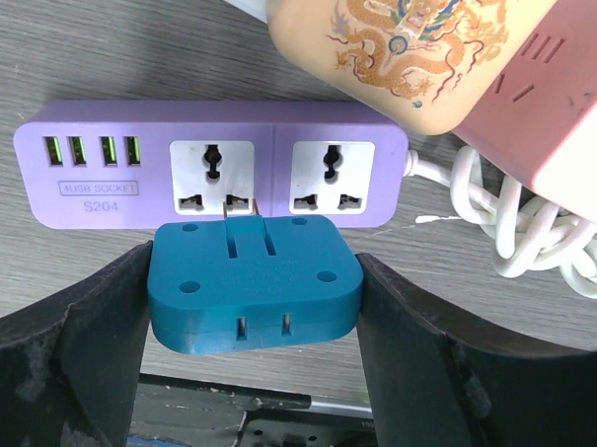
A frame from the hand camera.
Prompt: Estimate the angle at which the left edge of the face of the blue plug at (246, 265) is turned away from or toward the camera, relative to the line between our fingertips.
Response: Toward the camera by 1°.

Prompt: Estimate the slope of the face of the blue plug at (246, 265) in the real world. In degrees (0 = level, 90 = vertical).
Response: 90°.

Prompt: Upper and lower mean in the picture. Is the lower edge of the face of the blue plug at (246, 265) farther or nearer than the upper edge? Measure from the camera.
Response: Nearer.

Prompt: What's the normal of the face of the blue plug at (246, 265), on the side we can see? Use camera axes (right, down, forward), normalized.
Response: x=0.06, y=-0.86, z=-0.51

